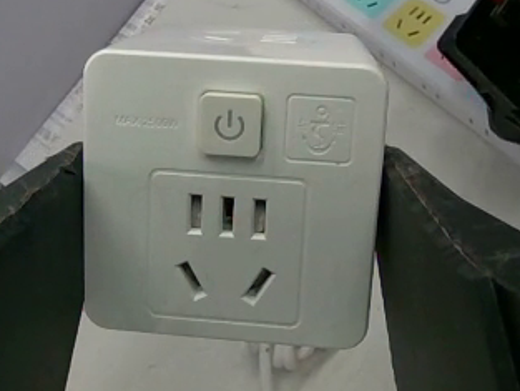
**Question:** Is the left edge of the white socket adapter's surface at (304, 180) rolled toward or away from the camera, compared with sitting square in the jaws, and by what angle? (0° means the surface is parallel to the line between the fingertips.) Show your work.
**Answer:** Normal (right, down, forward): [-0.09, 0.27, -0.96]
Line between the fingertips: [1.00, 0.00, -0.01]
Result: 4° away

